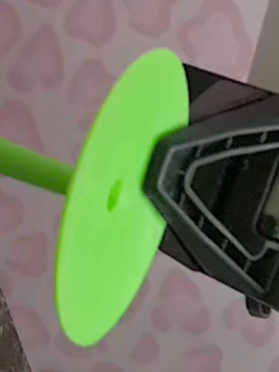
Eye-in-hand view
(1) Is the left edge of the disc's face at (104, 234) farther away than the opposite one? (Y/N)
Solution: N
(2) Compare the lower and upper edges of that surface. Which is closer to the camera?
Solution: Upper
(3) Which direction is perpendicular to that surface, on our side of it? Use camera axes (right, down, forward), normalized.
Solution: [0.92, 0.22, -0.33]
